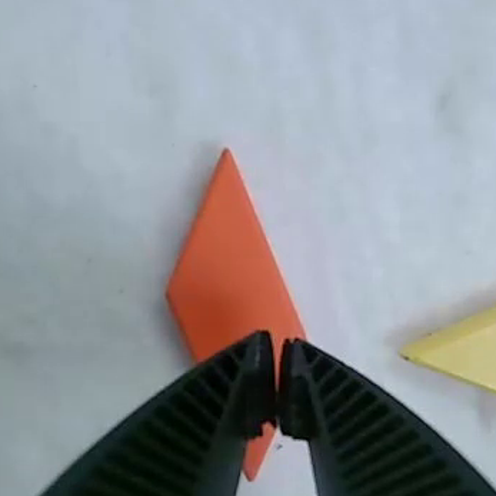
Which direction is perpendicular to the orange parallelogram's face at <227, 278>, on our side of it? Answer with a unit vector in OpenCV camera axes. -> (-0.03, 0.09, -1.00)
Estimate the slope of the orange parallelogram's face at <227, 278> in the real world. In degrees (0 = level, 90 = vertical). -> 1°.
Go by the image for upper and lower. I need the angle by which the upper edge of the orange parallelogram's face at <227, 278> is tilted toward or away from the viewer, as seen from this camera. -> 8° toward the viewer.
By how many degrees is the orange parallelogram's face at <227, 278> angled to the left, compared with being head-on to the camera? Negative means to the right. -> 3
